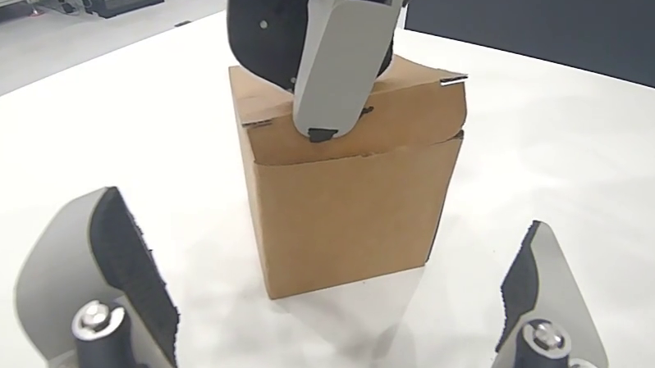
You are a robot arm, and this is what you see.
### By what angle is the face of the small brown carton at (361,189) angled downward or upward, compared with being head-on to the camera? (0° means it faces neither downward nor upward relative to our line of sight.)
Downward by 37°.

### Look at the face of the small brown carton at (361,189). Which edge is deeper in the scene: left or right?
The right edge.

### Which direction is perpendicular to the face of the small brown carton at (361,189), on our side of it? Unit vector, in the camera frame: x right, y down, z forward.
[0.24, 0.56, -0.80]

